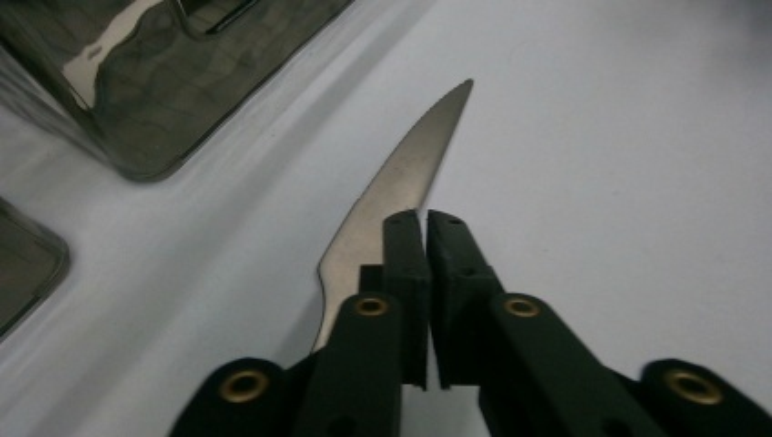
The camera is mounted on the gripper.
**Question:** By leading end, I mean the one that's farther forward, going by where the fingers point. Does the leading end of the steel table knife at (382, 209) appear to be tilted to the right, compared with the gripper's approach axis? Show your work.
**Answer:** Ends: upper (468, 79); lower (297, 337)
Axis, lower to upper (right, down, forward): [0.49, -0.75, 0.44]
Fingers: [0.00, -0.30, 0.95]
Result: Yes.

